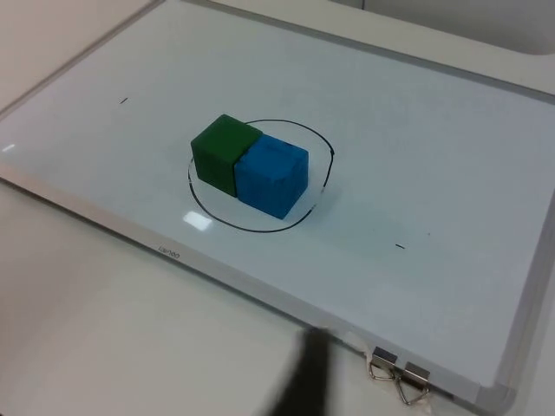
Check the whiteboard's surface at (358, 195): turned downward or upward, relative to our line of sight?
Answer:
up
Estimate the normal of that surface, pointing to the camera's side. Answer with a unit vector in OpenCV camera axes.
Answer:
(-0.02, -0.66, -0.75)
